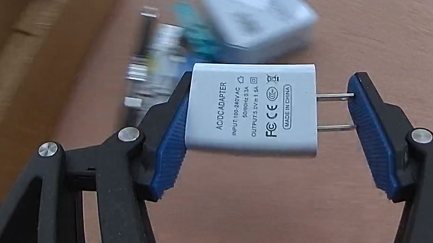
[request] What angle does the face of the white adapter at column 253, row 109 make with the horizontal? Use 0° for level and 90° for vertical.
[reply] 8°.
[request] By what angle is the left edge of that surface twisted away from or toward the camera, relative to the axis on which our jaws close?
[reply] Away from the camera by 3°.
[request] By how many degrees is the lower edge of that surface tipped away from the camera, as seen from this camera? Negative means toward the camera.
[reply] -13
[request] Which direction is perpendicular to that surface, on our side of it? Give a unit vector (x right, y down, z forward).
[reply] (-0.23, -0.19, -0.95)
